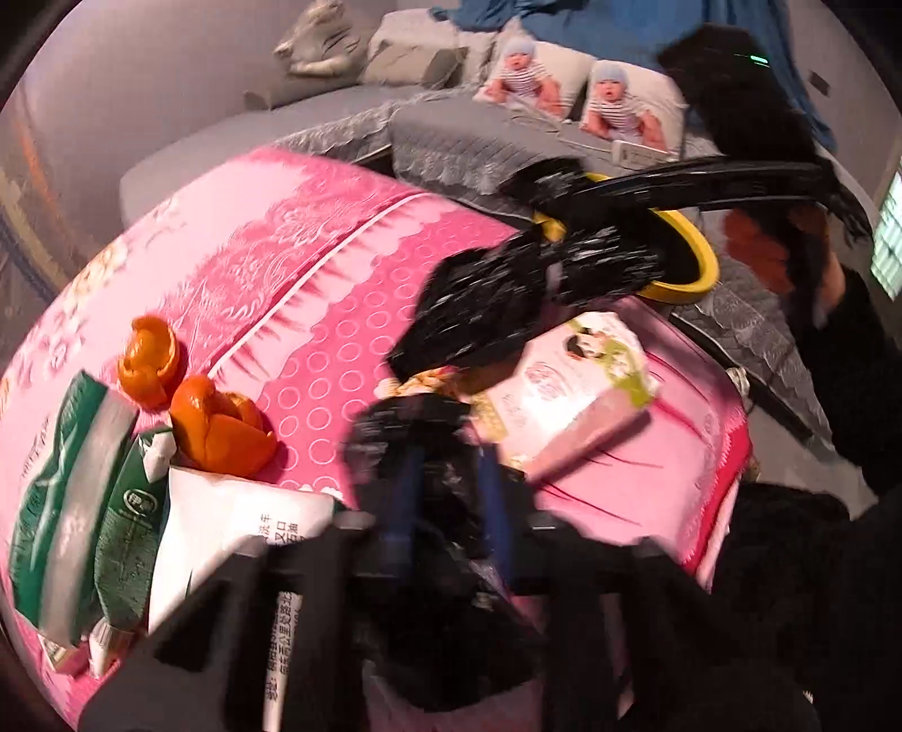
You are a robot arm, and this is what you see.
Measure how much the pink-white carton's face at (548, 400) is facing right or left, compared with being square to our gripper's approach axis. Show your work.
Normal (right, down, forward): (-0.30, -0.31, -0.90)
Fingers: (-0.01, -0.27, 0.96)
Result: 22 degrees left
